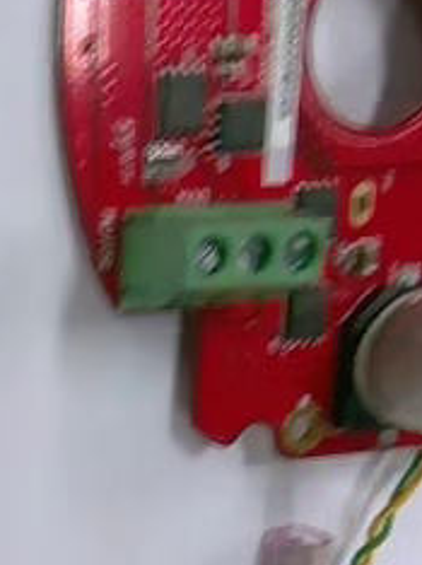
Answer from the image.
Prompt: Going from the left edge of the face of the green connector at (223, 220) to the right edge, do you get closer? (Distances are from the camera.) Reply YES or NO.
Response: NO

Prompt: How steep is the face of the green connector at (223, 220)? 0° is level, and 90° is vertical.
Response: 9 degrees

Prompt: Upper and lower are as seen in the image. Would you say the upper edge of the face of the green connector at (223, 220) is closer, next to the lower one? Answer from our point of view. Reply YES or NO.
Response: NO

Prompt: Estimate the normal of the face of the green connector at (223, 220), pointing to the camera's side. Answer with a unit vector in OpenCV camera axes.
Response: (0.61, -0.09, -0.79)

